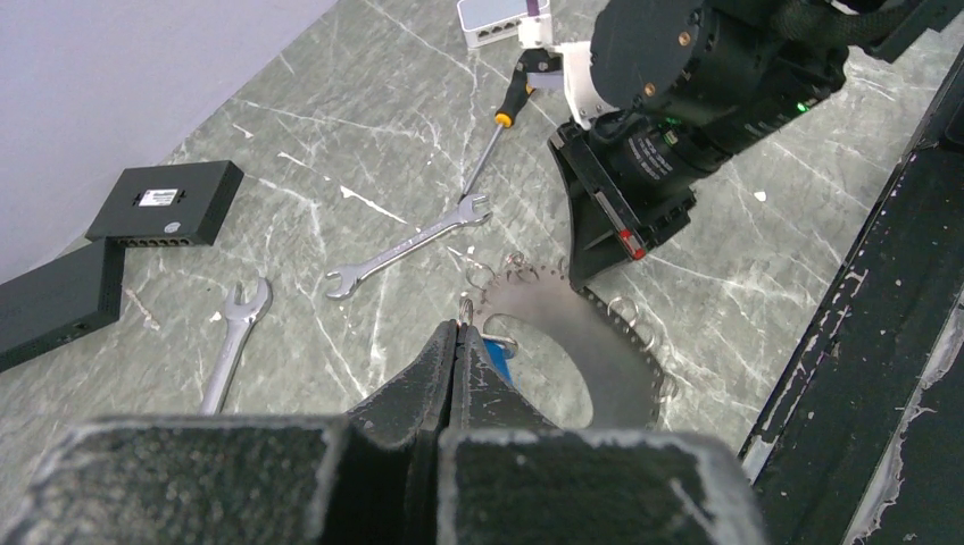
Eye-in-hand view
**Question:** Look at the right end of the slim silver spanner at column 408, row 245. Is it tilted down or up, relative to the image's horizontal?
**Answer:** up

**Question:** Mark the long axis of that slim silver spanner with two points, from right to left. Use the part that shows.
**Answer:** column 489, row 201 and column 324, row 292

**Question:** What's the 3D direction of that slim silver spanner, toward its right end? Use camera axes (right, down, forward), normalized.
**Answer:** x=0.88, y=-0.48, z=0.01

